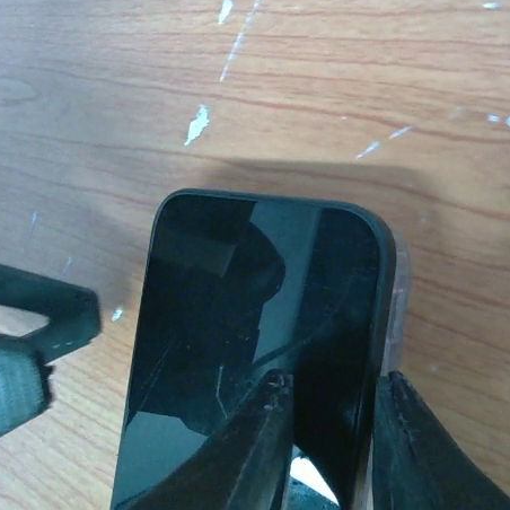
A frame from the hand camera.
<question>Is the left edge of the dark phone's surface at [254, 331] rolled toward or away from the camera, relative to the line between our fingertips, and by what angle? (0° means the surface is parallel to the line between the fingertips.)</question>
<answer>27 degrees away from the camera</answer>
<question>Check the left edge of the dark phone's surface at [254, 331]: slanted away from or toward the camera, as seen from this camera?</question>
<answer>away from the camera</answer>
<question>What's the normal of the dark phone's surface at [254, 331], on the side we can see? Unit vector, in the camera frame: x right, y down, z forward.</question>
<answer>x=-0.62, y=-0.05, z=-0.79</answer>
